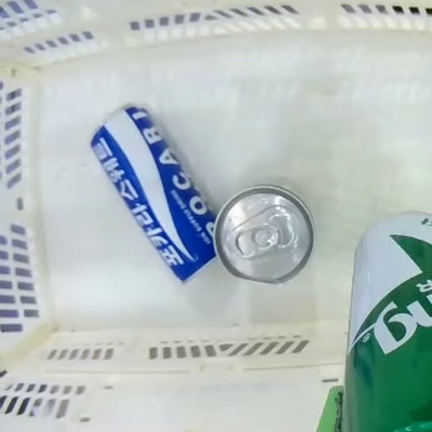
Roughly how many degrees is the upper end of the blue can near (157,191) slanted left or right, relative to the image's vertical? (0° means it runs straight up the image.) Left by 31°.
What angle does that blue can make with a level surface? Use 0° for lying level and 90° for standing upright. 1°.
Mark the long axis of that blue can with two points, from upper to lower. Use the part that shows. (113,115) and (205,266)
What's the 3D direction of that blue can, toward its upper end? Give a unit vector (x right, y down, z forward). x=-0.56, y=-0.83, z=0.05
